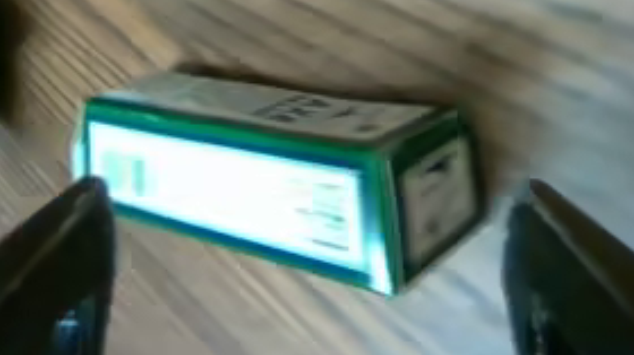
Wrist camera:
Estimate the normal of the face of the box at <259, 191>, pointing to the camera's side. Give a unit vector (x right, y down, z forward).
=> (-0.62, 0.30, -0.72)
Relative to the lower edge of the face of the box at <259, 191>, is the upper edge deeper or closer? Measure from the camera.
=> closer
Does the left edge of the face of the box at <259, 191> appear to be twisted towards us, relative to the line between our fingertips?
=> no
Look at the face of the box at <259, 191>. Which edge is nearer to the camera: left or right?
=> the right edge
